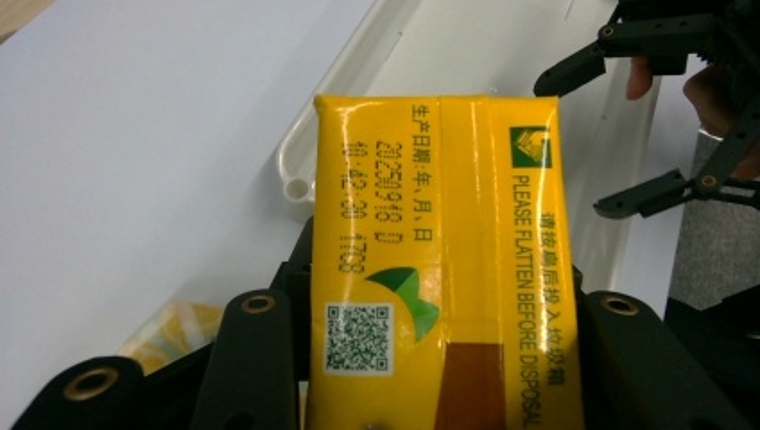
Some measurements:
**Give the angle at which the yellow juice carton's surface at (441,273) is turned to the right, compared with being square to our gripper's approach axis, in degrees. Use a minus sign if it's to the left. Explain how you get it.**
Normal (right, down, forward): (0.00, -0.17, -0.99)
Fingers: (0.00, -0.30, 0.95)
Result: 0

